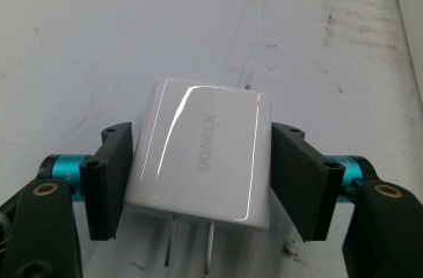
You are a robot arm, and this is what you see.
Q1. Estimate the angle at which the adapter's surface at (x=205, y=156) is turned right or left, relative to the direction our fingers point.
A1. 0 degrees

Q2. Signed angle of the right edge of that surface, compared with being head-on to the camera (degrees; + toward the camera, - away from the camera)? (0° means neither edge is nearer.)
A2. -6

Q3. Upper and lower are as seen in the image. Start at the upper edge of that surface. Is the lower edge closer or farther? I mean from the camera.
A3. Closer

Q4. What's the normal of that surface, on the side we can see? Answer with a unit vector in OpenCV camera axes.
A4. x=0.12, y=-0.38, z=-0.92

